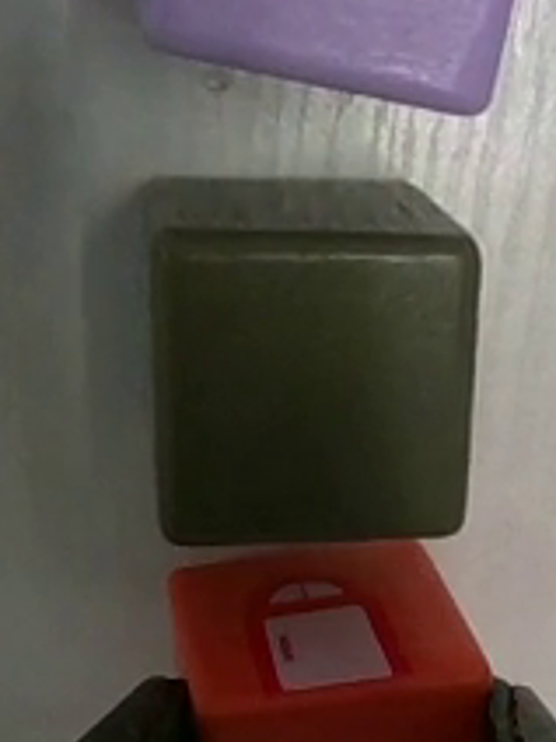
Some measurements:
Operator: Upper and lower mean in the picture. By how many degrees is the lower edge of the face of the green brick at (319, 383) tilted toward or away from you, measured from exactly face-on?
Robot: 17° away from me.
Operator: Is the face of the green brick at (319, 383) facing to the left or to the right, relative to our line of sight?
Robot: To the right.
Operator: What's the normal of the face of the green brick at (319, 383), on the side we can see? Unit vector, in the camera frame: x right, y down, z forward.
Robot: [0.12, 0.29, -0.95]
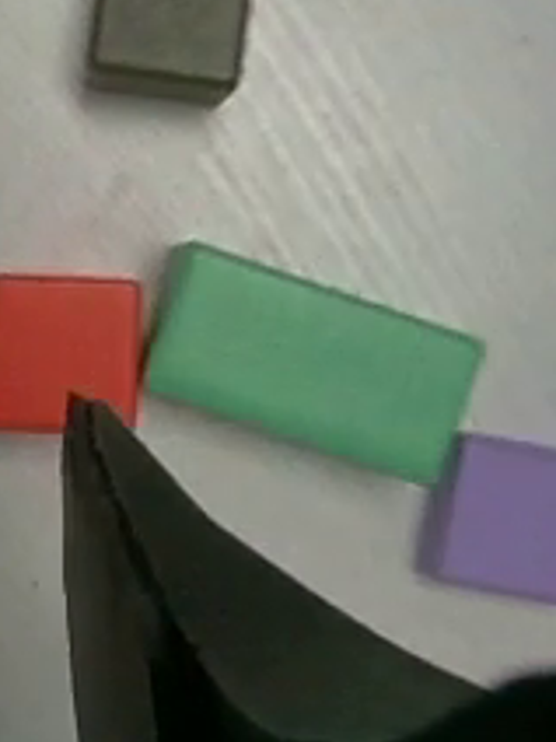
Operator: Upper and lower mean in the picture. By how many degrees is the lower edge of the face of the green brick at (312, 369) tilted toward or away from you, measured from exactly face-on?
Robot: 4° away from me.
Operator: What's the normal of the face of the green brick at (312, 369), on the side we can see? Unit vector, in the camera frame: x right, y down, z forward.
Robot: [0.15, 0.07, -0.99]
